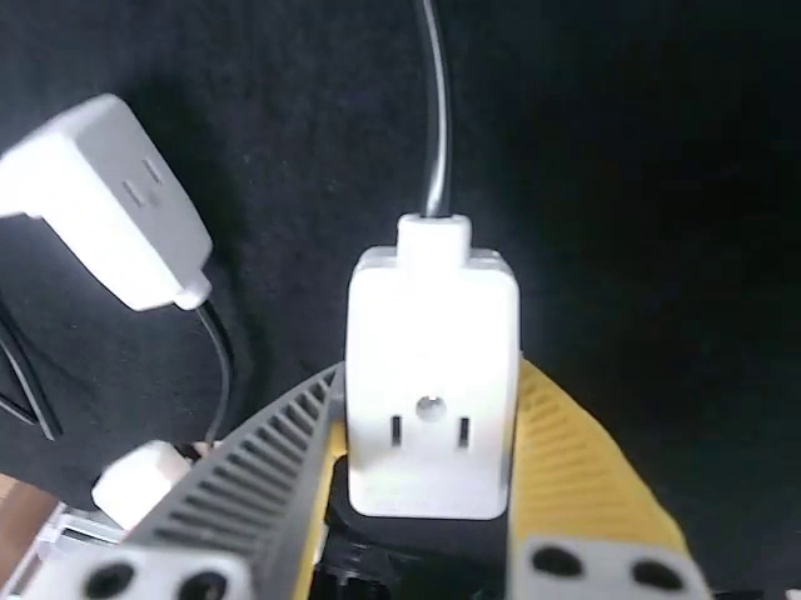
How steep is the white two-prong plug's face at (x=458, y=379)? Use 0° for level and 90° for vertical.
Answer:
24°.
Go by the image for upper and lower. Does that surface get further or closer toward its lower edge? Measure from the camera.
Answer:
Further.
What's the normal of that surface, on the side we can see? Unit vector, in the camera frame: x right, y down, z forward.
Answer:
x=-0.06, y=0.28, z=-0.96
